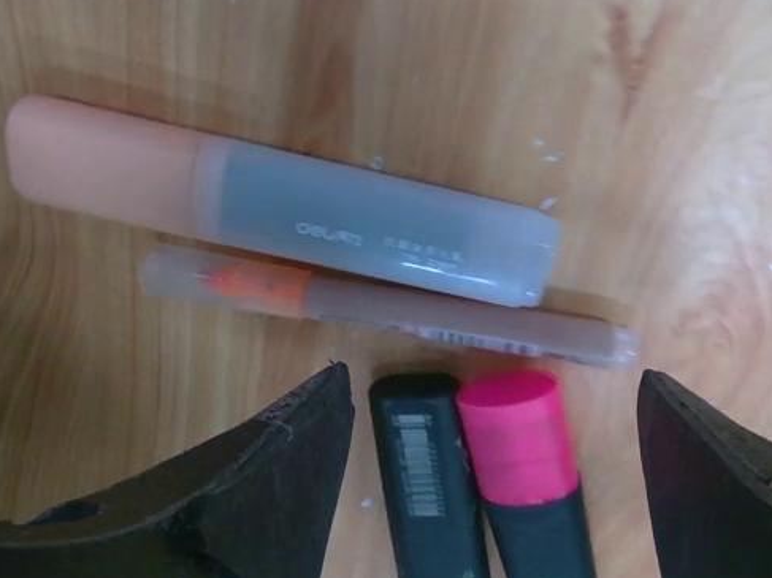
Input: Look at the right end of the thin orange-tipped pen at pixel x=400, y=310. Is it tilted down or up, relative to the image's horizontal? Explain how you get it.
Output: Ends: right x=637, y=348; left x=140, y=268
Result: Down
